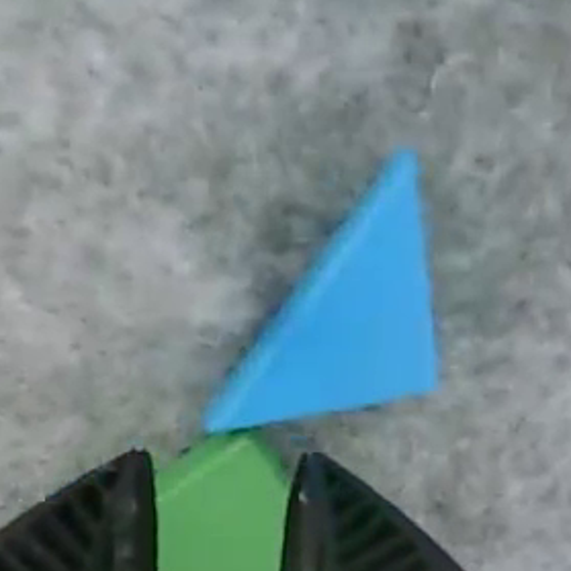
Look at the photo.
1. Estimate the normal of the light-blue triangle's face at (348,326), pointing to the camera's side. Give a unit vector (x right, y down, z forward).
x=0.12, y=0.30, z=-0.94
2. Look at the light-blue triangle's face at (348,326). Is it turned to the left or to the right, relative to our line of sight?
right
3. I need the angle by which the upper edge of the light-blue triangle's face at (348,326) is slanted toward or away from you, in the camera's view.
toward by 21°
